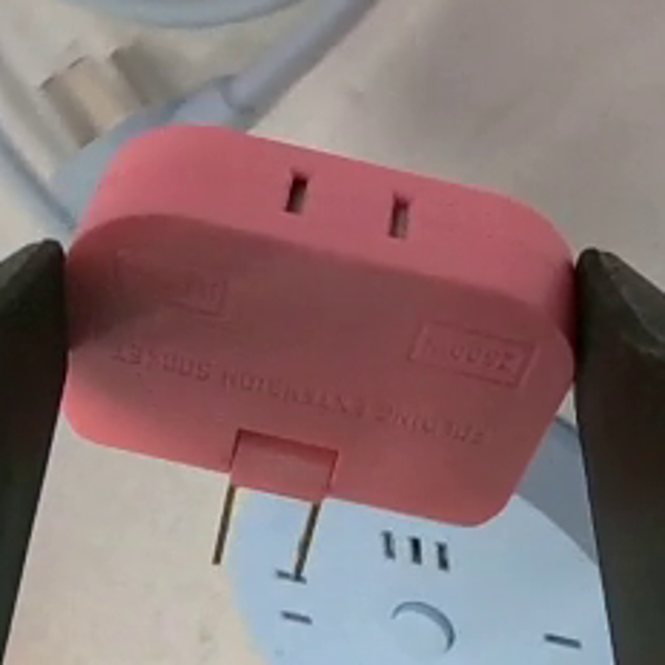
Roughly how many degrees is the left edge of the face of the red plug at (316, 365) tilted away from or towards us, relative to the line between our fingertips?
6 degrees away from us.
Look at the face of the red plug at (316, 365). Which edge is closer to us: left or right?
The right edge.
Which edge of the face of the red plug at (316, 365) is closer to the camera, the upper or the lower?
The upper edge.
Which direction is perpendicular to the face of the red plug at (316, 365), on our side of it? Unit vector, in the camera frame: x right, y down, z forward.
[-0.13, 0.73, -0.67]
